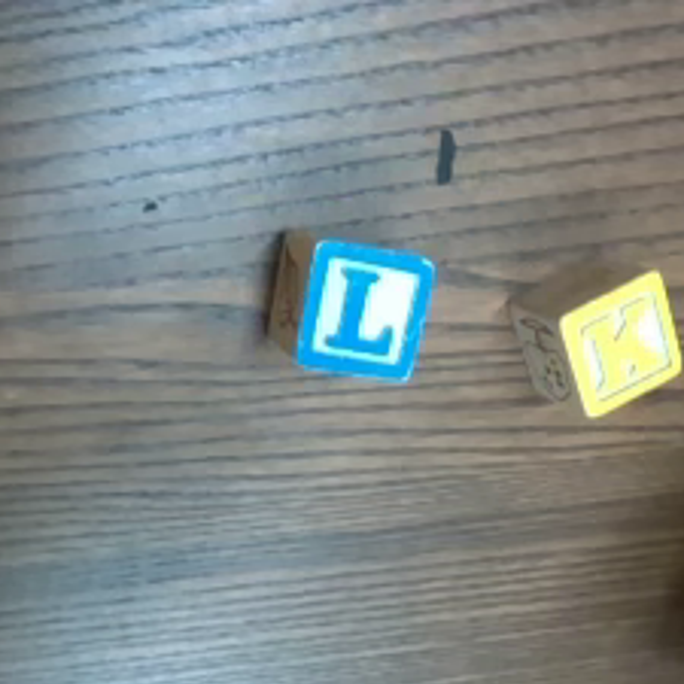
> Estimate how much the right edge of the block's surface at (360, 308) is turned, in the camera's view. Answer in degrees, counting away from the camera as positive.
18
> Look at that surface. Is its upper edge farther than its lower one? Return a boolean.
false
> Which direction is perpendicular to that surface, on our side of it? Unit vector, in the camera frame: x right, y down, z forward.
[0.28, 0.19, -0.94]
